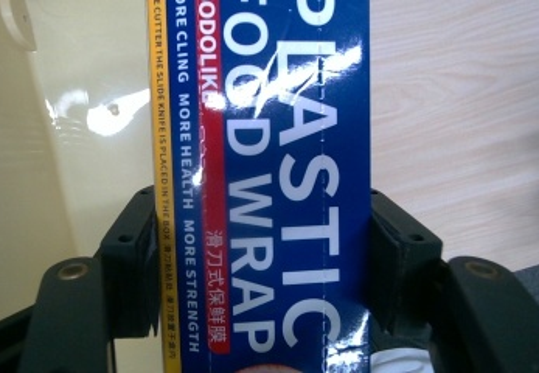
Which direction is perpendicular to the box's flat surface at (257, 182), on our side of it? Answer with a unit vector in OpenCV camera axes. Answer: (0.18, 0.06, -0.98)
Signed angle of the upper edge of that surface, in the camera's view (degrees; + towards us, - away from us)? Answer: 3
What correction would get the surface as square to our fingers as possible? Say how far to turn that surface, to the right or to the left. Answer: turn it to the left by 3 degrees
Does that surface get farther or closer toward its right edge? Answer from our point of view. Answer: farther
